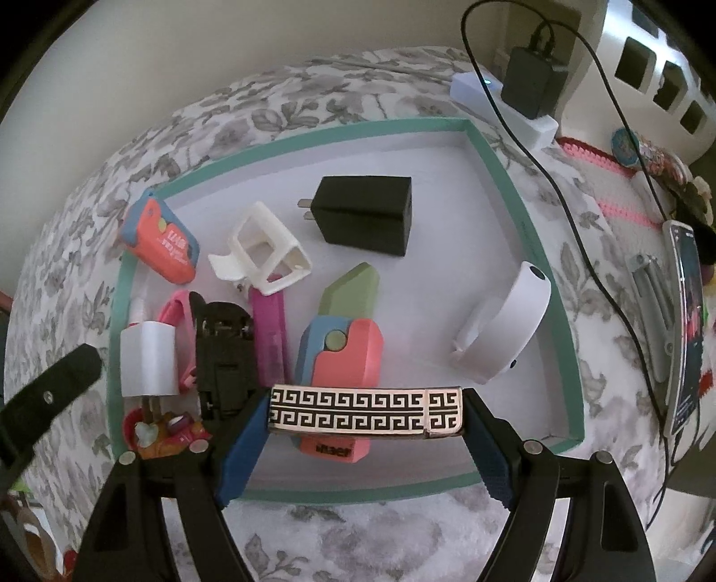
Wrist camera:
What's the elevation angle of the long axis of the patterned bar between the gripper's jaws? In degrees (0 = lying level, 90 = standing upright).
3°

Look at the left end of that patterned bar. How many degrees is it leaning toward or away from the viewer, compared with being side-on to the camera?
2° away from the viewer

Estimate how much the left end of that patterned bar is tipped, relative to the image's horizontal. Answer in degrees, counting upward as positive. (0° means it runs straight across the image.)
2

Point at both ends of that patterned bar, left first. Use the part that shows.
column 269, row 405 and column 462, row 413

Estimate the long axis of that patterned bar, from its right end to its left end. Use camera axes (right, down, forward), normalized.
(-1.00, -0.02, 0.08)

